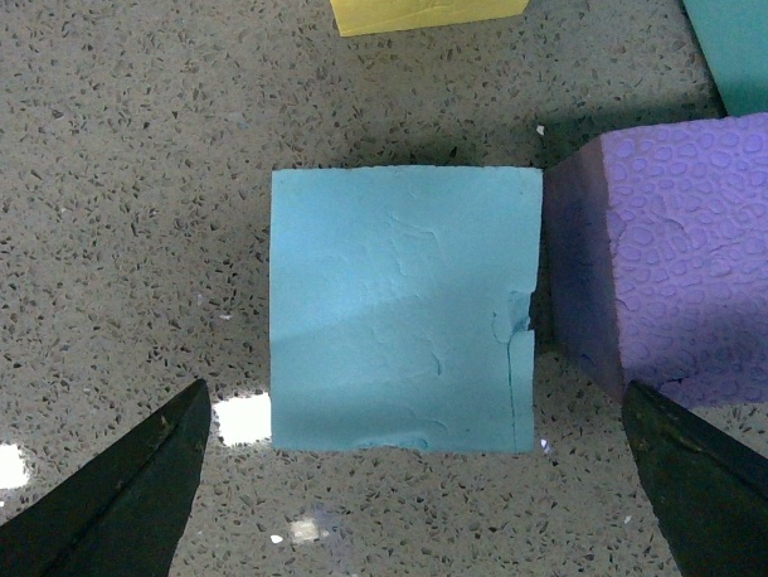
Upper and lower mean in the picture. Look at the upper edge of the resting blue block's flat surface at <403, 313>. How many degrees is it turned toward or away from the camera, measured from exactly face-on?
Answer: 7° toward the camera
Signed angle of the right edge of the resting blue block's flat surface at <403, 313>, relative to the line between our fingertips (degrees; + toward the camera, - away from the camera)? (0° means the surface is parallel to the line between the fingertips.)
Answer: 4
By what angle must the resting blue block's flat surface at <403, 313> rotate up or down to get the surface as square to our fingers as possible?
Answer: turn it 27° down
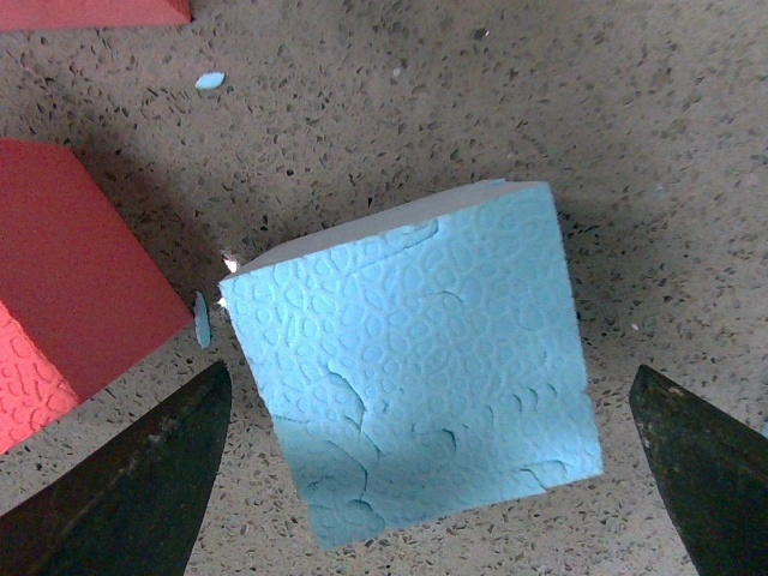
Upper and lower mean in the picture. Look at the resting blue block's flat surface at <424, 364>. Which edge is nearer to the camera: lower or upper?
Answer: the upper edge
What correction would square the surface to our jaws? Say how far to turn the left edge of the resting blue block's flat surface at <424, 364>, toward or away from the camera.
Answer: turn it 3° away from the camera
